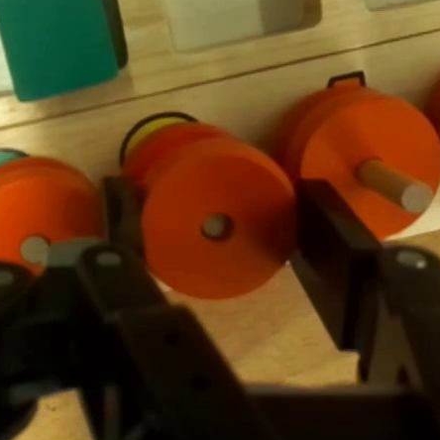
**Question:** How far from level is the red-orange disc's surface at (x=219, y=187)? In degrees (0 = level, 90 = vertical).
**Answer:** 2°.

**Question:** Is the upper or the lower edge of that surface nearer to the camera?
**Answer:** The upper edge.

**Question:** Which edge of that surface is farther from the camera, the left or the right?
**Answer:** The right edge.

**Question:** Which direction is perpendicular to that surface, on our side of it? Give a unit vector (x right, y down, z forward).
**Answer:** (0.24, 0.27, -0.93)

